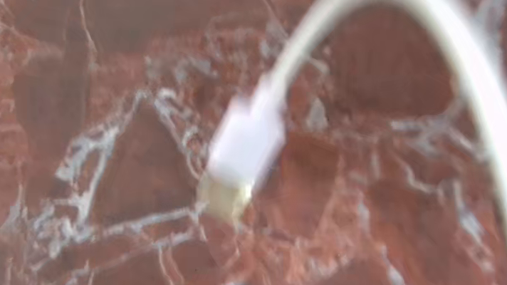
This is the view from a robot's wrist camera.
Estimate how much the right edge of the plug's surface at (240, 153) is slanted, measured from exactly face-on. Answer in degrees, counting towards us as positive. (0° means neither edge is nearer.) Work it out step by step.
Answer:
Normal (right, down, forward): x=-0.19, y=0.02, z=-0.98
Result: 13
